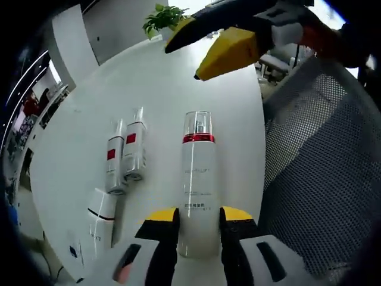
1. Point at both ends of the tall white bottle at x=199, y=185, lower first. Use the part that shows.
x=200, y=258 and x=197, y=111
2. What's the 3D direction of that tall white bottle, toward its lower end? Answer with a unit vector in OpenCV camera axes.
x=-0.01, y=0.81, z=-0.58
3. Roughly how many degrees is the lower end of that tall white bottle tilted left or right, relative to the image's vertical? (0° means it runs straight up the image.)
1° right
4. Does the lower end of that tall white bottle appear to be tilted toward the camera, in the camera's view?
yes
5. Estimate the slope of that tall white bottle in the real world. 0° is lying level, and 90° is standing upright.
3°
